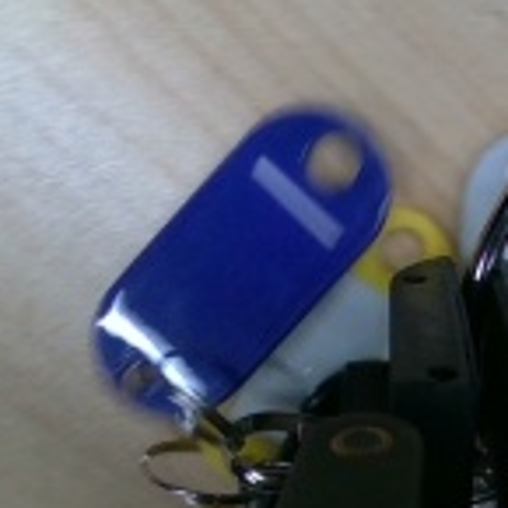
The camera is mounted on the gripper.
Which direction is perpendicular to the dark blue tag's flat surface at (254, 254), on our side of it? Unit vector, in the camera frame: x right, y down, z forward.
[-0.09, 0.24, -0.97]
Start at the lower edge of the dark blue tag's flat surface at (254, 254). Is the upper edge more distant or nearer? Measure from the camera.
nearer
